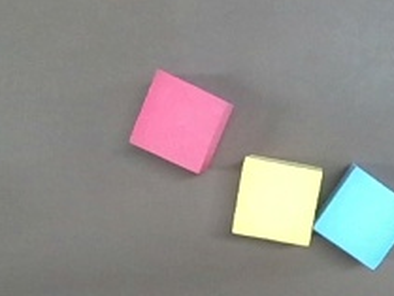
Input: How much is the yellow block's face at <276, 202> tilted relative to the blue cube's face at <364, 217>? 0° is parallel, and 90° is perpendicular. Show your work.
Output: Normal (right, down, forward): x=-0.18, y=0.04, z=-0.98
Other normal: x=-0.17, y=0.03, z=-0.98
Result: 0 degrees
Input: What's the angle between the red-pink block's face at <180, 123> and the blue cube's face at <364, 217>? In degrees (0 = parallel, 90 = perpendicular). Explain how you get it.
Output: Normal (right, down, forward): x=-0.16, y=0.03, z=-0.99
Other normal: x=-0.17, y=0.03, z=-0.98
Result: 0 degrees
